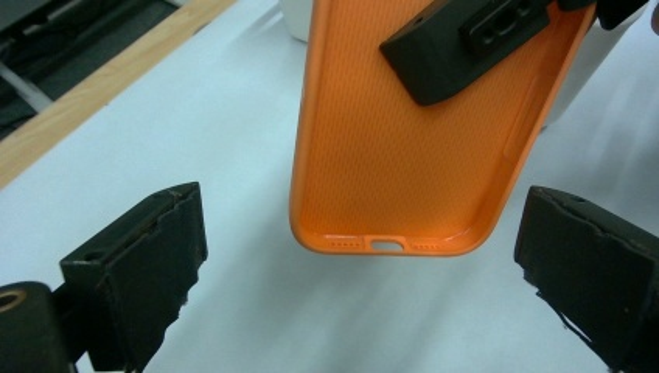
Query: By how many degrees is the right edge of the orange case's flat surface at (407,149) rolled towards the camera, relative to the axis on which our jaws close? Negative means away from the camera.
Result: -7
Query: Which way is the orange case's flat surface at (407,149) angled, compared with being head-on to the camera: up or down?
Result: down
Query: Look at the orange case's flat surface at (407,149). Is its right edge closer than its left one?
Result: no
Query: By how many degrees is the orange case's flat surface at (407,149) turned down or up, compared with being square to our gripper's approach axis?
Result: 9 degrees down
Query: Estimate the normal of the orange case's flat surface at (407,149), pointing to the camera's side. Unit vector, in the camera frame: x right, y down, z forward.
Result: [0.12, 0.45, -0.89]
